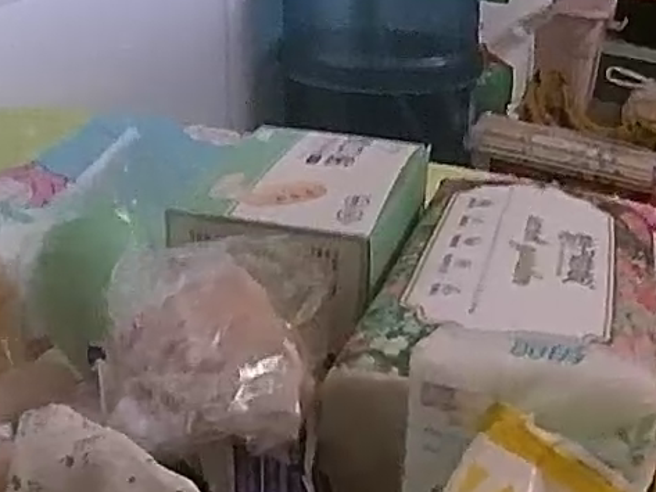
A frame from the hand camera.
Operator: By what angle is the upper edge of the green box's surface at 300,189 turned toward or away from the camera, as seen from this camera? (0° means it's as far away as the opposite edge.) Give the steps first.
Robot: Normal (right, down, forward): (-0.02, -0.89, -0.46)
Result: 67° away from the camera
